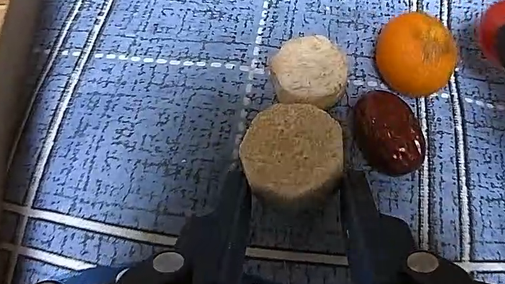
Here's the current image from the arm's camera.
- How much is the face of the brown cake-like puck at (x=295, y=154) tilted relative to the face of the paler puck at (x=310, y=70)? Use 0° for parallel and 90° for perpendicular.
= 11 degrees.
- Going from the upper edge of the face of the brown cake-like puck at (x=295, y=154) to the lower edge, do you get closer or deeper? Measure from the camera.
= Closer.
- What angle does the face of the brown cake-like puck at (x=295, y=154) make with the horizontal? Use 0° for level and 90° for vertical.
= 12 degrees.
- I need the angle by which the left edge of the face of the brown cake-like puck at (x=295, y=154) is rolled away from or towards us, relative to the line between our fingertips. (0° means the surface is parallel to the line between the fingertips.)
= 4 degrees away.
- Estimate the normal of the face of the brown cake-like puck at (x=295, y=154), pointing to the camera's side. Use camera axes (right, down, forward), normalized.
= [-0.15, -0.51, -0.85]
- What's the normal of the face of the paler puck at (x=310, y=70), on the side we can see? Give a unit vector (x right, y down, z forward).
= [-0.02, -0.38, -0.92]
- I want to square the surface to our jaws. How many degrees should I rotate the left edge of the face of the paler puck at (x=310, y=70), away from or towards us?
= Turn it 3 degrees away from us.
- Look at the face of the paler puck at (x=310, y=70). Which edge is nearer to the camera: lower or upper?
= Lower.
